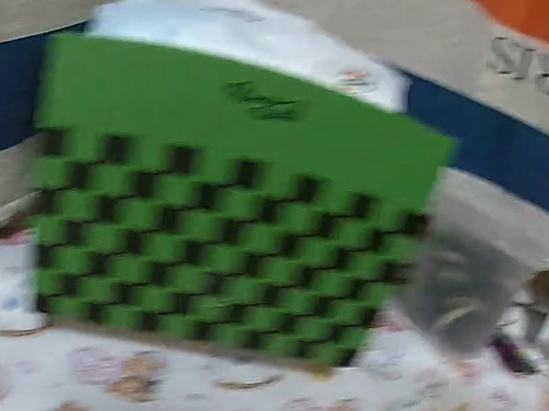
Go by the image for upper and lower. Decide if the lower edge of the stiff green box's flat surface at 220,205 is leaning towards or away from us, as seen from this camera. away
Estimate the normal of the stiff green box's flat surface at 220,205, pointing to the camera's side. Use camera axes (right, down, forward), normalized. (0.18, 0.30, -0.94)
